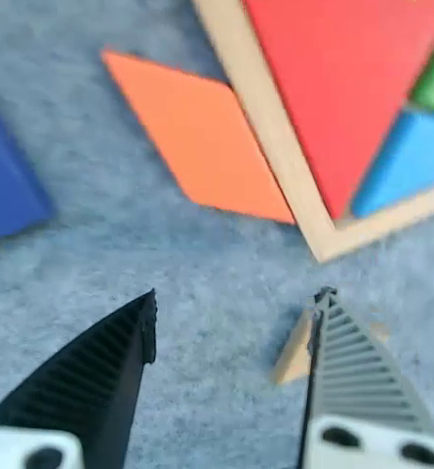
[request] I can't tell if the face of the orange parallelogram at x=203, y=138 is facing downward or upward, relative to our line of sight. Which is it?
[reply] Downward
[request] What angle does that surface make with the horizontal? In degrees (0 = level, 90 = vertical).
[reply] 1°
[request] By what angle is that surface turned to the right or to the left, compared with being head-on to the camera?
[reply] 5° to the right
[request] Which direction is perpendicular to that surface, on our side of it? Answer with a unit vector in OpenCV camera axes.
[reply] (0.11, 0.49, -0.86)
